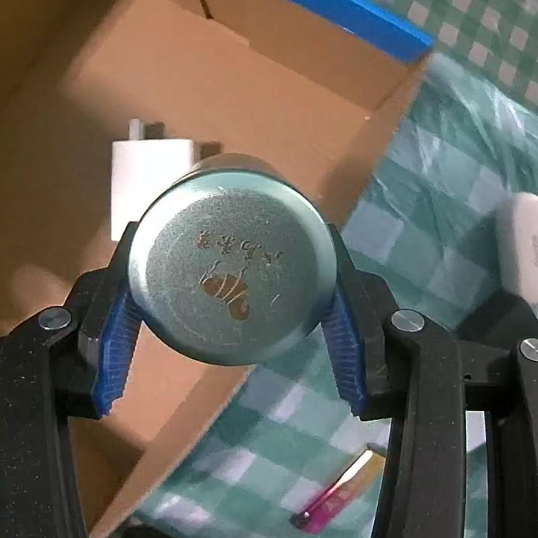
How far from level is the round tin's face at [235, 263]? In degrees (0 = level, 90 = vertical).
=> 3 degrees
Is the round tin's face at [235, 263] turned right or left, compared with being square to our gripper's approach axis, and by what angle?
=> left by 3 degrees
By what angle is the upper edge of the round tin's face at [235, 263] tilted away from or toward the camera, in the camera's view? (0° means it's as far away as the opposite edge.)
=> toward by 7 degrees
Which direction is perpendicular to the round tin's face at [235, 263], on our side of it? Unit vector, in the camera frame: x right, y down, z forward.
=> x=0.04, y=0.14, z=-0.99
